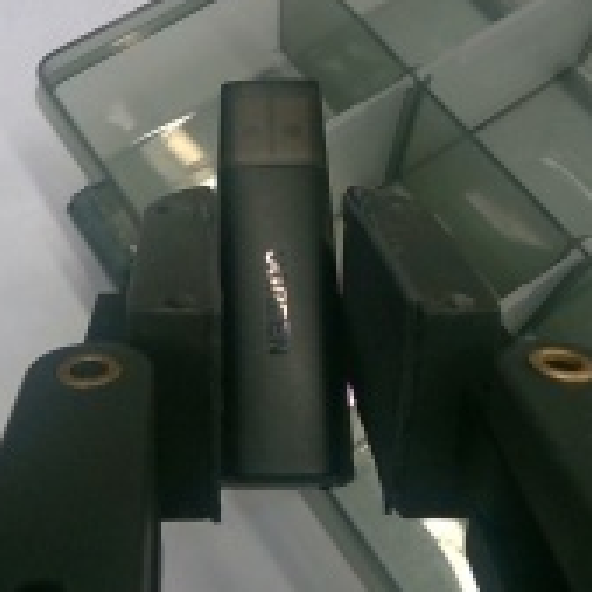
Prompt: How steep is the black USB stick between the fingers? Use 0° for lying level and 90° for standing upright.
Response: 4°

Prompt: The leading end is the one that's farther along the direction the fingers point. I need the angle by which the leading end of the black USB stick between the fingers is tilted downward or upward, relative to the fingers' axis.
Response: upward by 45°

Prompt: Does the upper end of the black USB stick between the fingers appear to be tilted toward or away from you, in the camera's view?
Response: away from me

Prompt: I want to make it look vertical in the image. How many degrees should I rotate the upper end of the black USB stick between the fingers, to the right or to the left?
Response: turn it to the right by 3°

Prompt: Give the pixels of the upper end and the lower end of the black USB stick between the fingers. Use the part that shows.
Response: x=268, y=82 and x=290, y=486

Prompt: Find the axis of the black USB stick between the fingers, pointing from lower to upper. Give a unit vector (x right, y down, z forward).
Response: [-0.06, -0.90, 0.43]

